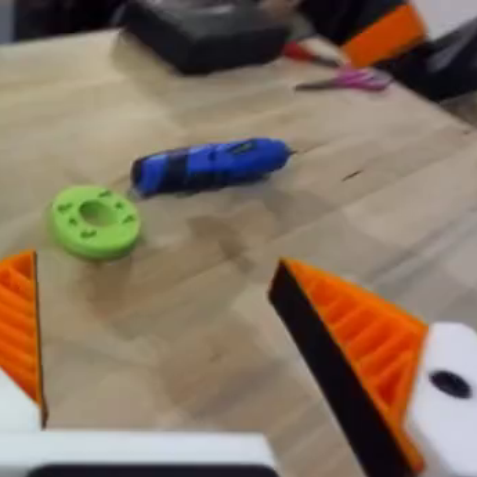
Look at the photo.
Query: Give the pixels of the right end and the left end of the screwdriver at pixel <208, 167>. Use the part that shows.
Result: <292, 153> and <131, 180>
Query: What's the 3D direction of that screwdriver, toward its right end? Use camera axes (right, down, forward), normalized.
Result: [0.75, -0.18, 0.63]
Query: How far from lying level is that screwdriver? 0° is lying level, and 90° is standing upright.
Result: 3 degrees.
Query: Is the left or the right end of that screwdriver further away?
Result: Right.
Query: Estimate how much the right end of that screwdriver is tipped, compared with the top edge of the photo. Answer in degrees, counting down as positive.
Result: -10
